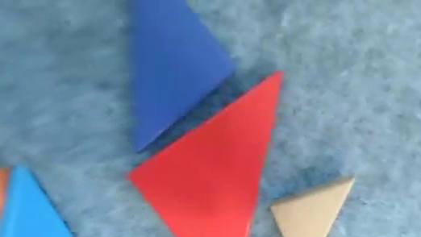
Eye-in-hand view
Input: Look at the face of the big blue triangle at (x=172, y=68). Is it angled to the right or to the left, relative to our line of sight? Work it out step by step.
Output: Normal (right, down, forward): (-0.16, 0.09, -0.98)
Result: To the left
